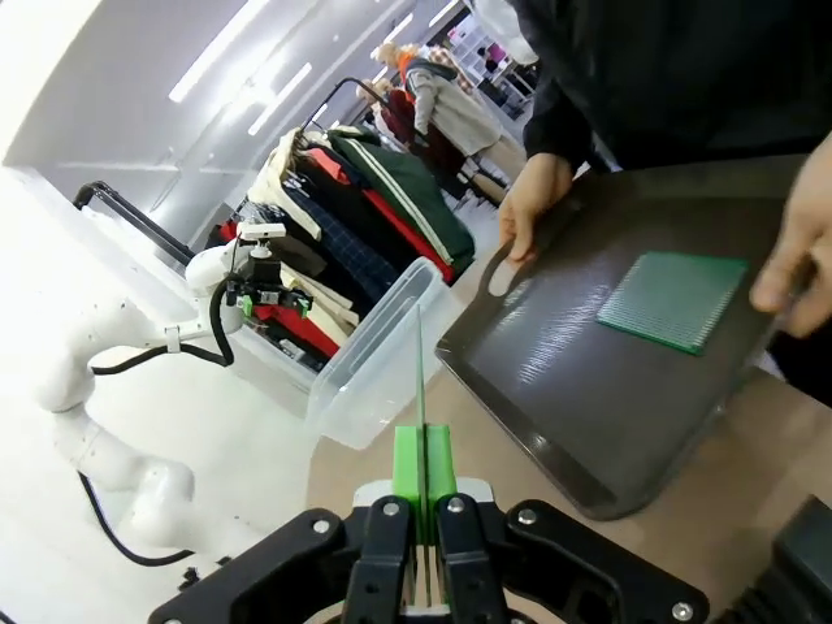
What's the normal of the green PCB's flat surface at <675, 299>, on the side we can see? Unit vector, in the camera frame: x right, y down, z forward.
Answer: x=-0.73, y=-0.63, z=-0.26
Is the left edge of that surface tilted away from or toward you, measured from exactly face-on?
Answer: Away
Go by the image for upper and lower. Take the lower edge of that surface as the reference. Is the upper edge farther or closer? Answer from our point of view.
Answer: Farther
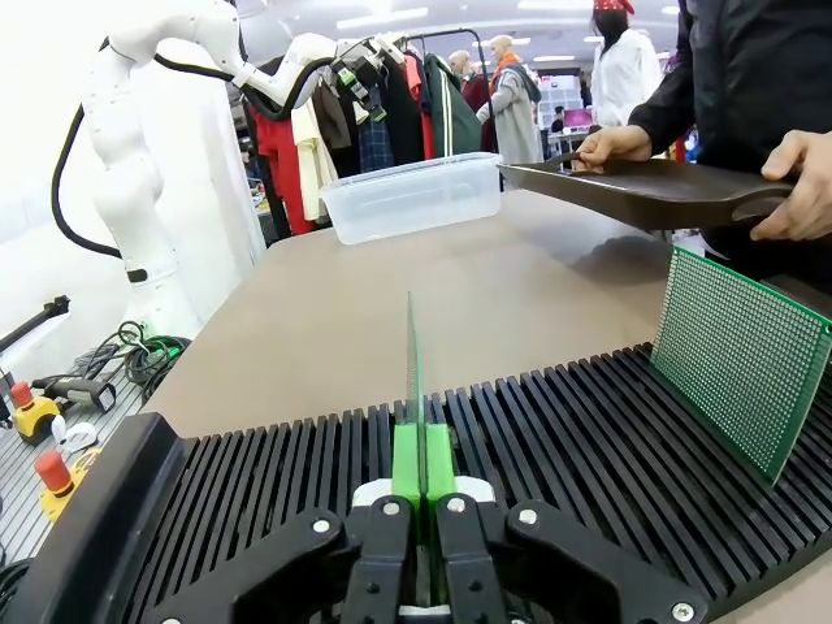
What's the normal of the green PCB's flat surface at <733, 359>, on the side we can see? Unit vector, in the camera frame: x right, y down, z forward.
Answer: x=-0.99, y=0.00, z=-0.10
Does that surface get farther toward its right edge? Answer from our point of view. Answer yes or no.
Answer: No
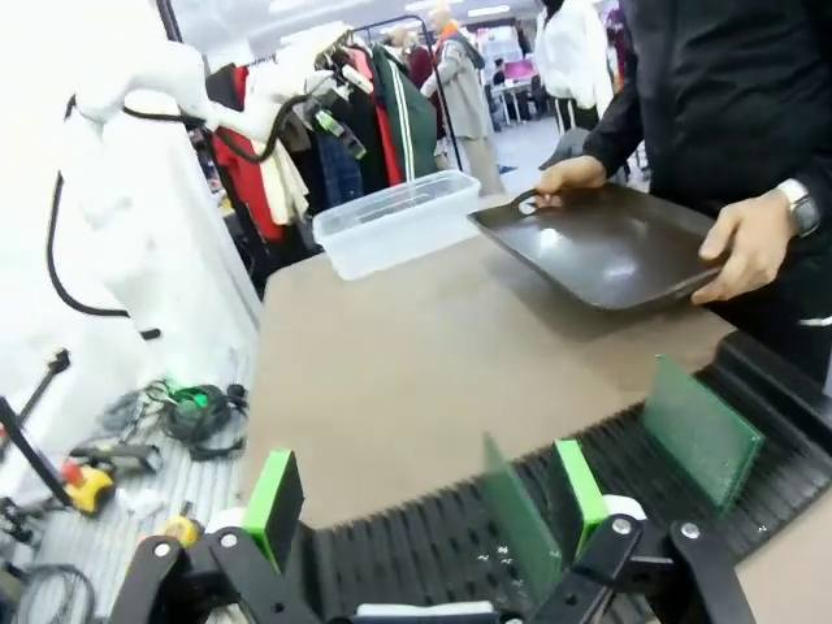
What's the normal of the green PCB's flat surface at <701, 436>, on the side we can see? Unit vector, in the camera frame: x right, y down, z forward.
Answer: x=-0.97, y=0.17, z=-0.17
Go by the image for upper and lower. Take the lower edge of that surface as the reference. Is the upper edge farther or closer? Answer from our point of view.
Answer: Closer
